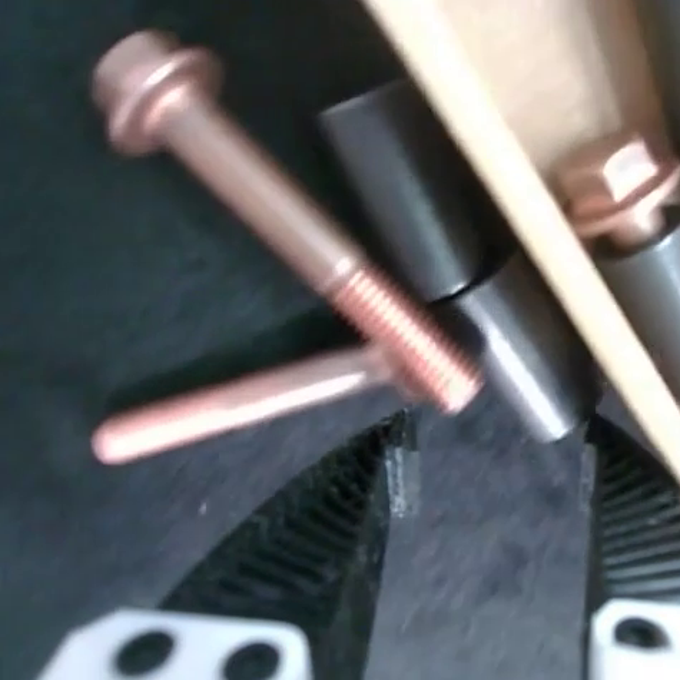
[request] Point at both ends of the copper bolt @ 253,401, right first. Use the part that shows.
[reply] 390,358 and 93,449
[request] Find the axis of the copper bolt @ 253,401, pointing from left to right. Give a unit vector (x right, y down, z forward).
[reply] x=0.93, y=-0.29, z=-0.23
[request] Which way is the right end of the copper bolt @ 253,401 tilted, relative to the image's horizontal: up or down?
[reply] Up
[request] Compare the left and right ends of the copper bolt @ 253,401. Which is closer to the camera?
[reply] The right end
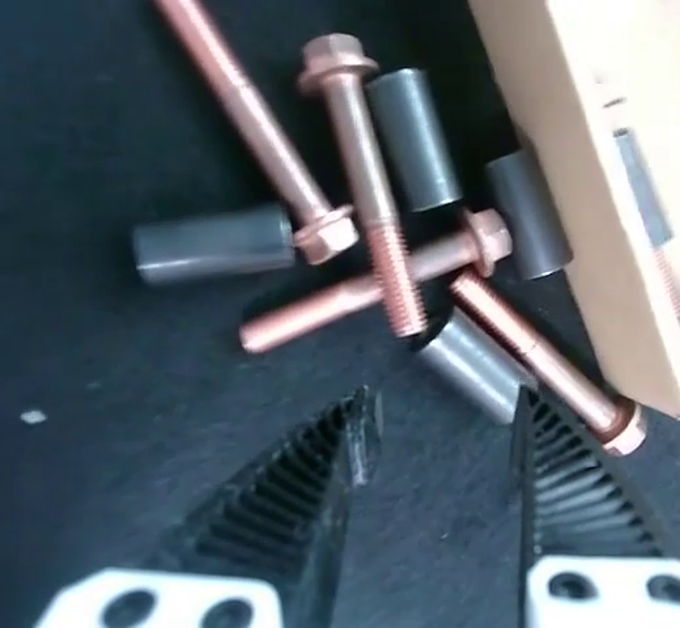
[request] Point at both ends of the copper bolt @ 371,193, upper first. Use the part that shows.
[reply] 326,35 and 411,335
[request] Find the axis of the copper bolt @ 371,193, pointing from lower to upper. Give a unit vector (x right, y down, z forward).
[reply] x=-0.28, y=-0.95, z=-0.11
